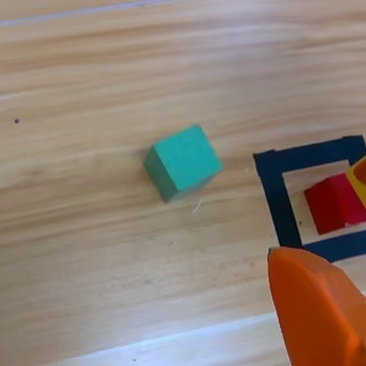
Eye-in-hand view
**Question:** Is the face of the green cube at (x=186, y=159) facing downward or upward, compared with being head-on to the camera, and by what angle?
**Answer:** 19° upward

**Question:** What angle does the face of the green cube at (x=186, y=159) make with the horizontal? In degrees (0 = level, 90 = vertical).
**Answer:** 1°

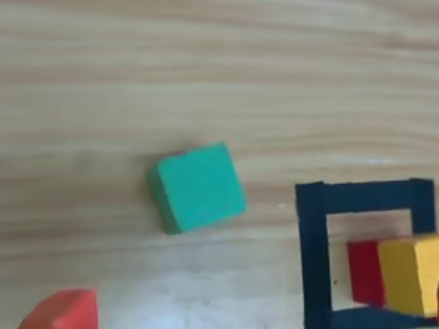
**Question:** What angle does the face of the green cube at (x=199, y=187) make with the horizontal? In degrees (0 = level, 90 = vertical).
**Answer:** 1°

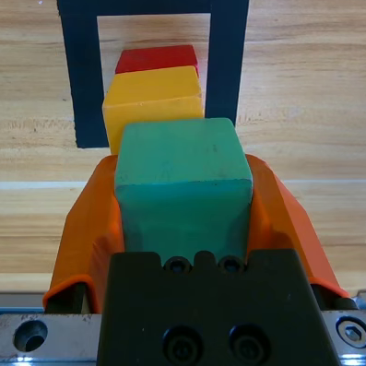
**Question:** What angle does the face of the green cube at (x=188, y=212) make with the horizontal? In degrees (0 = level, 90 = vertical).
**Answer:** 2°

